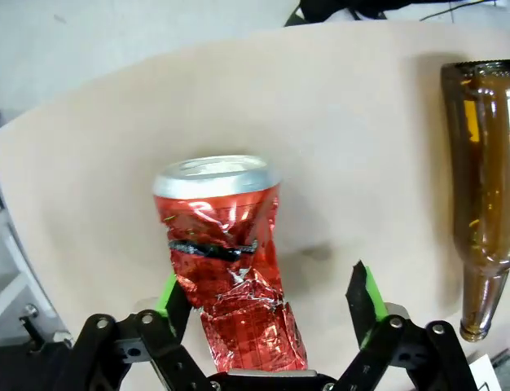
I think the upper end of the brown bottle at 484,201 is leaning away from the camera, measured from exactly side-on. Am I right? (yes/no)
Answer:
No
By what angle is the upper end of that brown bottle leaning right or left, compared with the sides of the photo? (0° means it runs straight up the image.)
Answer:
Left by 3 deg
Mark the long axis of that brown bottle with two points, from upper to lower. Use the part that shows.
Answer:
461,62 and 474,341
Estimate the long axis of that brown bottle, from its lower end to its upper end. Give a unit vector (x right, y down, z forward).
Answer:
[-0.35, -0.90, -0.27]
